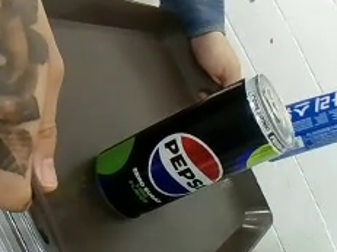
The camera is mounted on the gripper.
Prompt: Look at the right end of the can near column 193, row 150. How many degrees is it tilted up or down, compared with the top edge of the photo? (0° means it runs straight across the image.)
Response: Up by 27°.

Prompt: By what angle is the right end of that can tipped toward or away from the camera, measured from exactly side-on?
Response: Toward by 23°.

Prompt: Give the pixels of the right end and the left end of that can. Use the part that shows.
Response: column 283, row 103 and column 103, row 197

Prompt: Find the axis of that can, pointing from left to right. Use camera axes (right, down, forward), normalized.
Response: x=0.80, y=-0.45, z=-0.39

